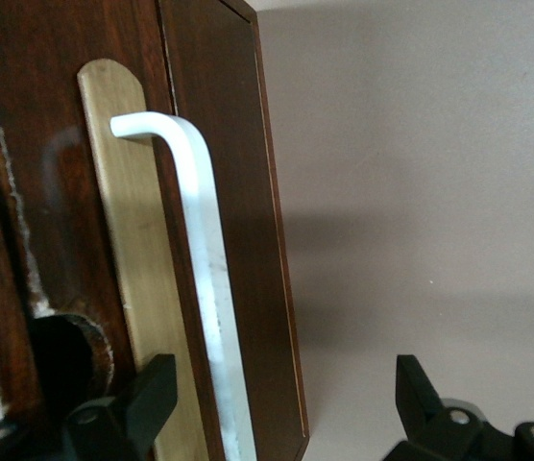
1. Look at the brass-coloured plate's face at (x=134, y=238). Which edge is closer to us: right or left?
Left
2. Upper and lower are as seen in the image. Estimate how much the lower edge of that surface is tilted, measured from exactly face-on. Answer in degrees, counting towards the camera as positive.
6
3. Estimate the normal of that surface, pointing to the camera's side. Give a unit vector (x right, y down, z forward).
(0.88, -0.08, -0.46)
